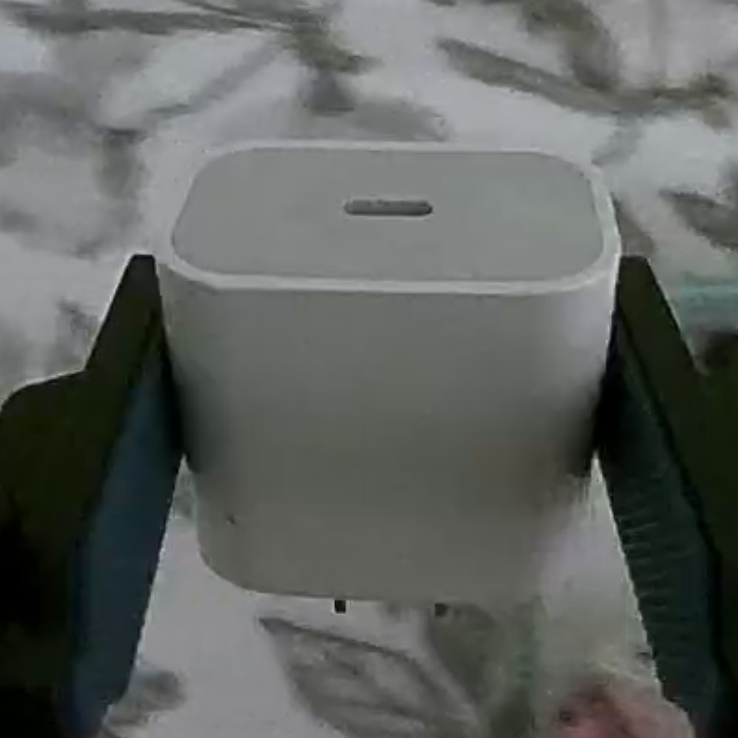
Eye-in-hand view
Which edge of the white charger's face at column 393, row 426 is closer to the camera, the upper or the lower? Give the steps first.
Normal (right, down, forward): x=-0.08, y=0.71, z=-0.69
Result: upper
